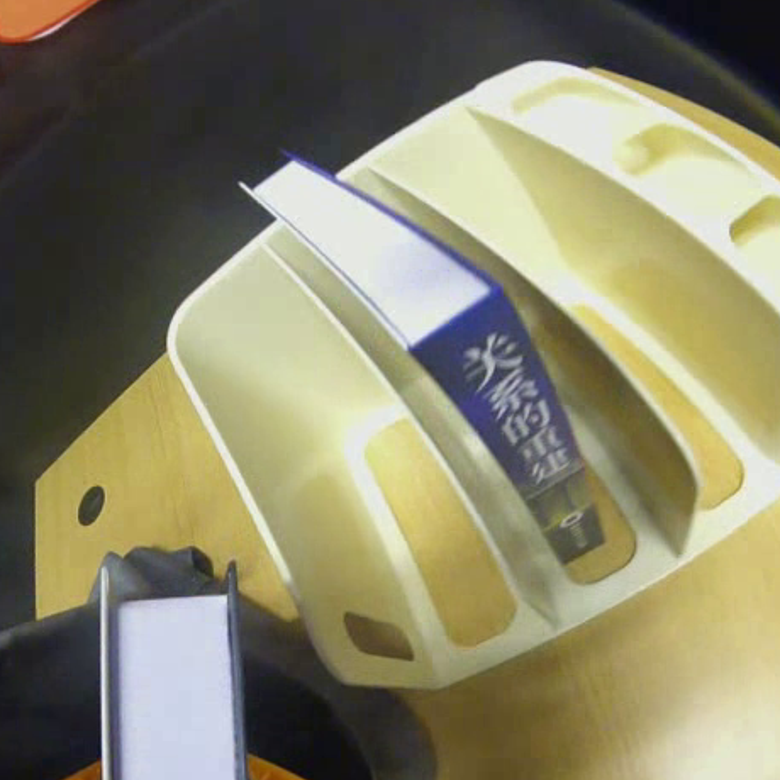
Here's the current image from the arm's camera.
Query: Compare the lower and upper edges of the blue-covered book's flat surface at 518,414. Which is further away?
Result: Lower
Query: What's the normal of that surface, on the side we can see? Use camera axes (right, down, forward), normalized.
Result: x=0.37, y=0.62, z=-0.69
